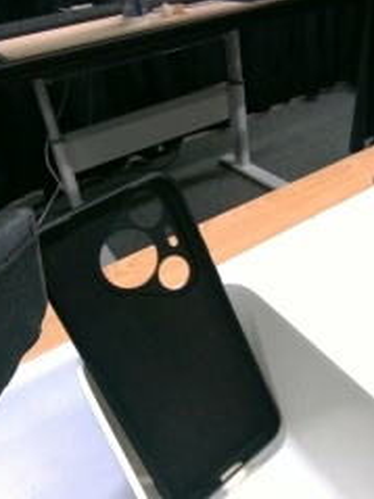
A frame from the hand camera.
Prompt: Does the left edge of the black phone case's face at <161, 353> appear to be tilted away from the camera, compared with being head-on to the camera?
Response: Nope

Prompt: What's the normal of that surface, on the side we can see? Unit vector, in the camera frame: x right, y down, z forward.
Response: x=0.39, y=0.06, z=-0.92

